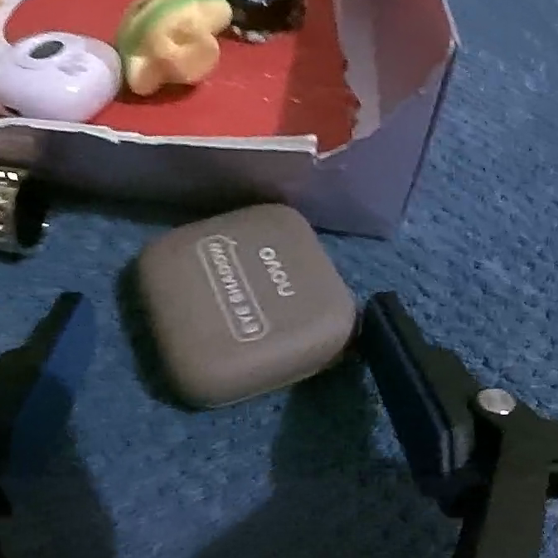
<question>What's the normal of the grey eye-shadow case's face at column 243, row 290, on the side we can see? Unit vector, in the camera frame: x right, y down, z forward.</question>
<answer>x=0.07, y=-0.49, z=-0.87</answer>
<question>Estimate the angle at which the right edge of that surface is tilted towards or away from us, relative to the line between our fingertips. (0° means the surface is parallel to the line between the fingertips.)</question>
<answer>towards us by 1 deg</answer>
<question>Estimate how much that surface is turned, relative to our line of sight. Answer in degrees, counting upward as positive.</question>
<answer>28</answer>
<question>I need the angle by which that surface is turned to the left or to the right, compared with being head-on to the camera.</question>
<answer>to the right by 1 deg</answer>
